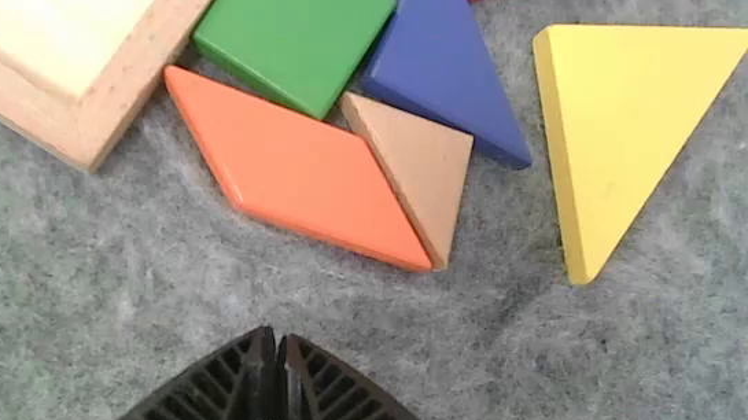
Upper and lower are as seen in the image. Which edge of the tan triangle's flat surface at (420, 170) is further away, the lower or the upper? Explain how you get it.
Normal (right, down, forward): [0.33, -0.15, -0.93]
Result: Upper.
